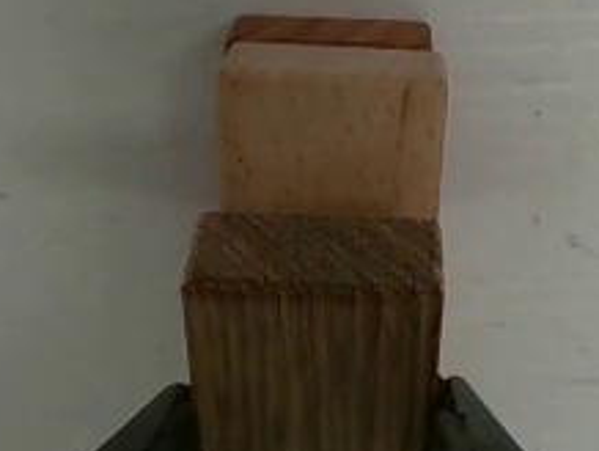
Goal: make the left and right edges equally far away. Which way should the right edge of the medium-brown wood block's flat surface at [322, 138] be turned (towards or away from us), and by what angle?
Turn it 3° away from us
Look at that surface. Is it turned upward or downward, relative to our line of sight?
Down
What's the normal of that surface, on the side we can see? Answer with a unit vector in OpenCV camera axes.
(-0.07, 0.29, -0.96)
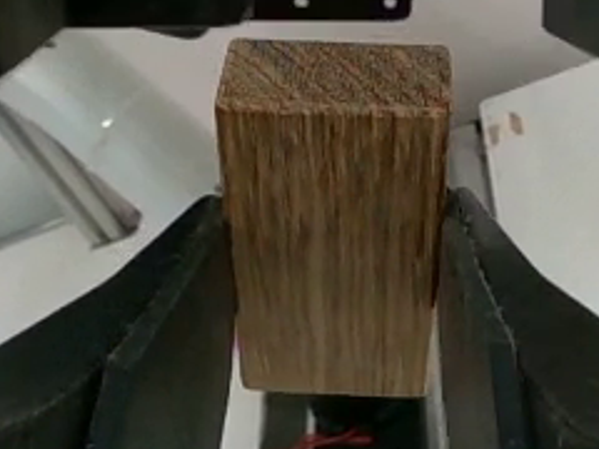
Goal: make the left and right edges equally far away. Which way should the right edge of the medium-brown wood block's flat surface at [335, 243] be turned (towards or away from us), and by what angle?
Turn it 2° away from us
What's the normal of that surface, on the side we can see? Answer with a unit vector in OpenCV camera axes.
(-0.05, 0.67, -0.74)
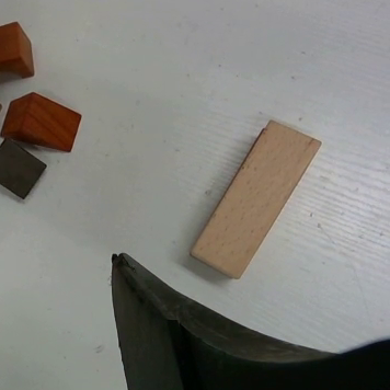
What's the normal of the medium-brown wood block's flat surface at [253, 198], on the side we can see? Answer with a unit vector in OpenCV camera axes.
(0.01, -0.18, -0.98)
